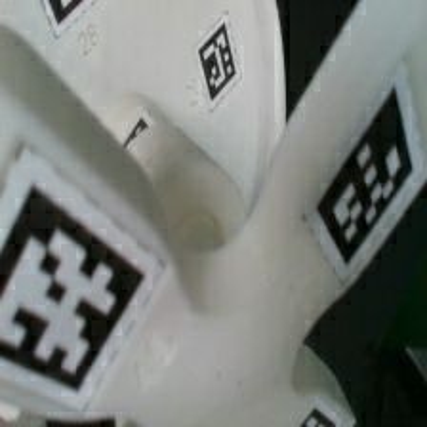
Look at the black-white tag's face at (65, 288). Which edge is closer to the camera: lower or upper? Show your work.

Normal (right, down, forward): (0.34, 0.60, -0.72)
Result: the upper edge

